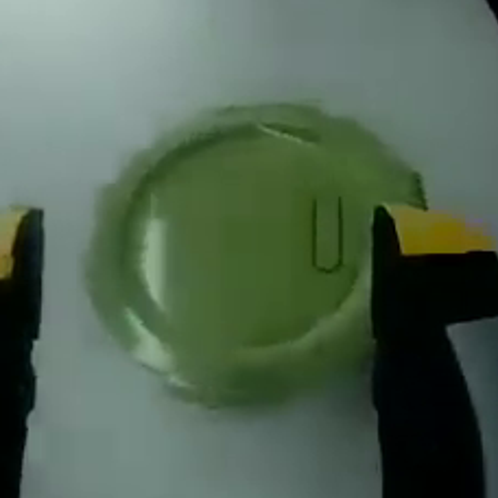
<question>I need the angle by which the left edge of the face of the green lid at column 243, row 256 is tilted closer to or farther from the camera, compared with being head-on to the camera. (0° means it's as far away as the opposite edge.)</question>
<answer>Farther from the camera by 9 degrees</answer>
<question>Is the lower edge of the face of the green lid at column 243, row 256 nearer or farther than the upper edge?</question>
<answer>Nearer</answer>
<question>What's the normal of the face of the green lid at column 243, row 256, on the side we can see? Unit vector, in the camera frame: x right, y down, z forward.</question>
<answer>[-0.14, -0.42, -0.90]</answer>
